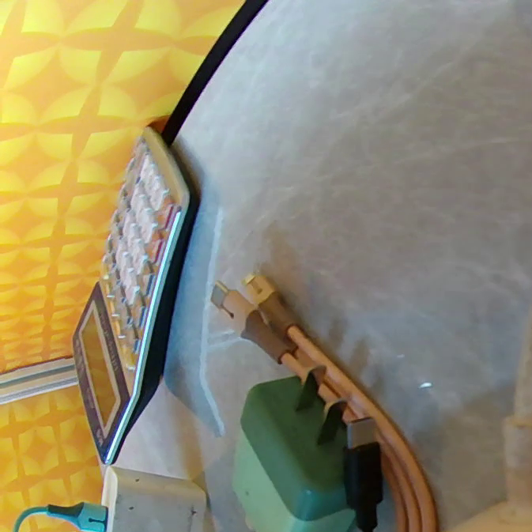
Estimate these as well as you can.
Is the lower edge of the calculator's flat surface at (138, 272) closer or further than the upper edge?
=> Closer
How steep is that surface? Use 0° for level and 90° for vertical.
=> 6°
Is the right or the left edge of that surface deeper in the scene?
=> The left edge
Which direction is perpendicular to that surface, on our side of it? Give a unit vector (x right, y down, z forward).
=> (-0.84, -0.11, -0.53)
